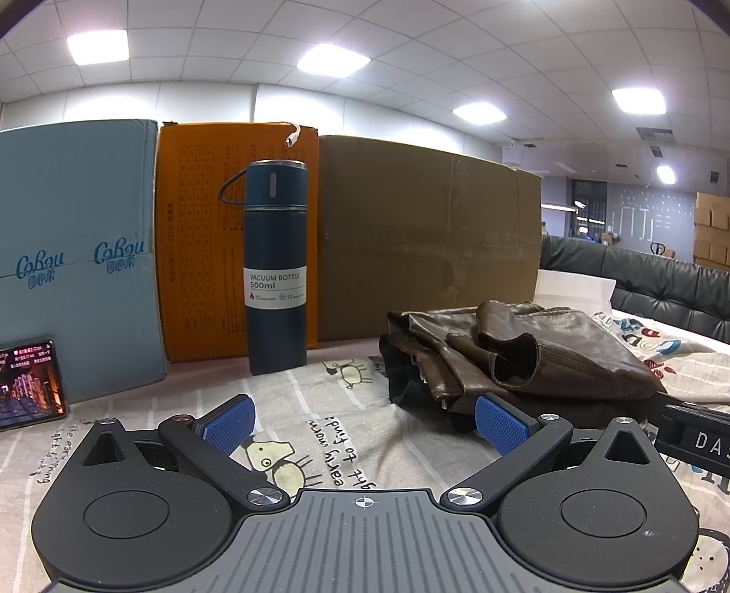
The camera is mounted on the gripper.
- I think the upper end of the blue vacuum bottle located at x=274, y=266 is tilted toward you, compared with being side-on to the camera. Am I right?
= Yes.
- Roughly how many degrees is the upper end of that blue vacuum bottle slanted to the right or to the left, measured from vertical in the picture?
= 1° to the left.
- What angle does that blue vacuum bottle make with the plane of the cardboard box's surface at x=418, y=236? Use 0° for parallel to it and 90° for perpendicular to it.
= 3°.
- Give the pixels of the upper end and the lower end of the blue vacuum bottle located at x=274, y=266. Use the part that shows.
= x=275, y=159 and x=279, y=374
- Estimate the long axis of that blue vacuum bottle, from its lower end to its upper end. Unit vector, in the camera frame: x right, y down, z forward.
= [0.03, -0.97, -0.24]
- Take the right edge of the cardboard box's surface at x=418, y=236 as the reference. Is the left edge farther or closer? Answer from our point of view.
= Closer.
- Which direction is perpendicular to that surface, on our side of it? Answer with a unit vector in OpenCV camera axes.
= [0.38, 0.18, -0.91]
